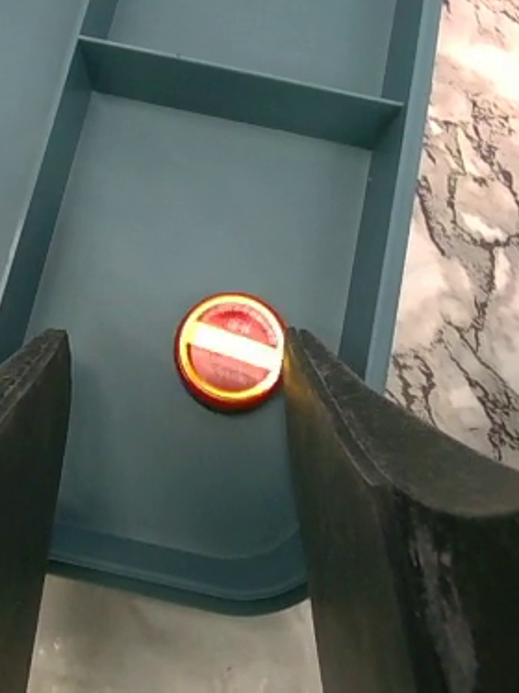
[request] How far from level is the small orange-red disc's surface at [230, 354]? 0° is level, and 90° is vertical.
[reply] 2°
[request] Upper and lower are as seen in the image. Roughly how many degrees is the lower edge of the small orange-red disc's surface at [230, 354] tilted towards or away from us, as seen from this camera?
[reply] towards by 8°
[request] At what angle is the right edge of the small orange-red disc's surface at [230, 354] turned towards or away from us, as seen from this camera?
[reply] away by 5°
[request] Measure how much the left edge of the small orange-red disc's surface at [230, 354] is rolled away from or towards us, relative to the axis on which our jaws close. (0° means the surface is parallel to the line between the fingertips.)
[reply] towards by 3°
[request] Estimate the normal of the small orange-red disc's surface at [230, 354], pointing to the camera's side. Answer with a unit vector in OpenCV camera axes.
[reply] x=0.12, y=-0.15, z=-0.98
